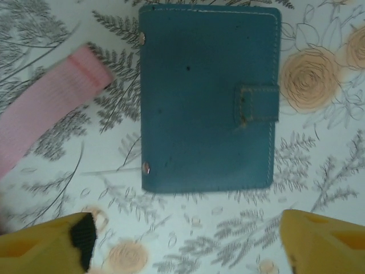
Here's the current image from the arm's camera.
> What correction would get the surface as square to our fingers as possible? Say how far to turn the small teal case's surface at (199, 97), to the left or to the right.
Turn it to the left by 4 deg
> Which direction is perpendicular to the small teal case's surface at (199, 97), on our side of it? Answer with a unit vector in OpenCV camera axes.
x=0.06, y=0.17, z=-0.98
